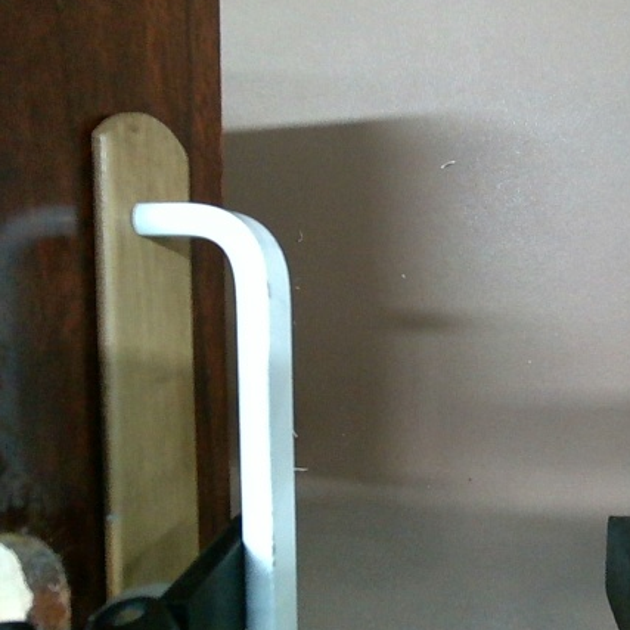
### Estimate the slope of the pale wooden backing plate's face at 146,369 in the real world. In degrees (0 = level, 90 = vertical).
77°

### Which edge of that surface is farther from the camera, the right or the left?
right

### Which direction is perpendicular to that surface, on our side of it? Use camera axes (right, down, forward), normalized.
x=0.77, y=0.00, z=-0.64

